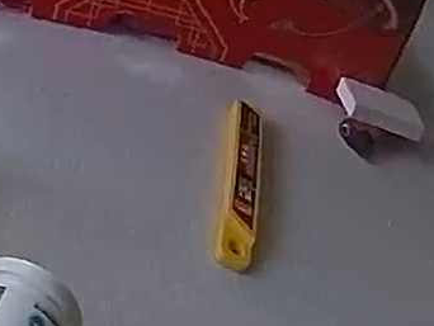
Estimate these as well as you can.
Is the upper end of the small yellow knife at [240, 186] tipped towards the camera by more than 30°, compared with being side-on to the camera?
No
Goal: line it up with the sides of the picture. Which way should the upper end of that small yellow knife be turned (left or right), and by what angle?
Turn it left by 4°
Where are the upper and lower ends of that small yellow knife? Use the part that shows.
[244, 101] and [232, 271]
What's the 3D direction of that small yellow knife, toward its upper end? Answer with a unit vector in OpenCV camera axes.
(0.10, -0.63, 0.77)
